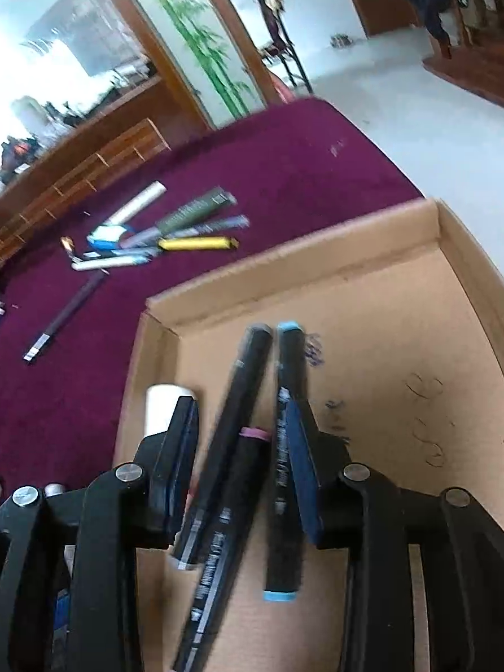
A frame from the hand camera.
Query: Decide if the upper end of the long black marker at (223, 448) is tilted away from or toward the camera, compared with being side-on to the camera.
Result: Away from the camera.
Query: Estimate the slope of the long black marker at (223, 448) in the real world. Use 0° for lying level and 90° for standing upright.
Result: 0°.
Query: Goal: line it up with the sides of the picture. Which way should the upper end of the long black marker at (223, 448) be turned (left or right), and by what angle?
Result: Turn it 19° left.
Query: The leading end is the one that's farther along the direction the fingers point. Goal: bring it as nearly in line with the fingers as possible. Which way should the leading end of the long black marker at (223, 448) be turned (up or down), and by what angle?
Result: Turn it 45° down.
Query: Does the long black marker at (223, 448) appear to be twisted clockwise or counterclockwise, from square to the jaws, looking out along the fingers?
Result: Clockwise.
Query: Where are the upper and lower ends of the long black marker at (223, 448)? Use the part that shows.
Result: (264, 324) and (180, 568)
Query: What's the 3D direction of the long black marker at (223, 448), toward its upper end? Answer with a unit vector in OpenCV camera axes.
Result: (0.28, -0.84, 0.46)
